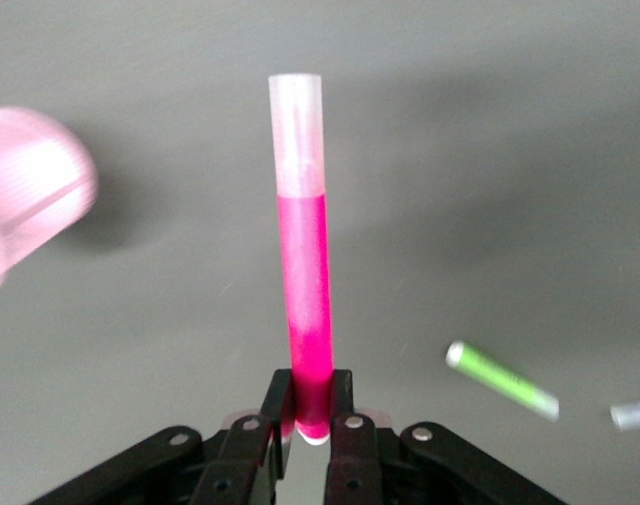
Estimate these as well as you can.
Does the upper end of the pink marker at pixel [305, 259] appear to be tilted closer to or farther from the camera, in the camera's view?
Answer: closer
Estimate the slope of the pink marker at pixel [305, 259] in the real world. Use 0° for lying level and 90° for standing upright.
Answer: 14°
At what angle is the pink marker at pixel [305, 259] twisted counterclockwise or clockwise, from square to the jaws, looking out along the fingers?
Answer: CCW by 1°
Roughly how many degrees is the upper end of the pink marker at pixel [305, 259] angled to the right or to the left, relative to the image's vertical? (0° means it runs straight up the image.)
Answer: left by 4°
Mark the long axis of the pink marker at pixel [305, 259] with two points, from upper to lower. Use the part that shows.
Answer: [294, 74] and [316, 444]
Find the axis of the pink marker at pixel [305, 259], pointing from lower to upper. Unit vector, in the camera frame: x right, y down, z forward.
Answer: (-0.05, -0.97, -0.25)
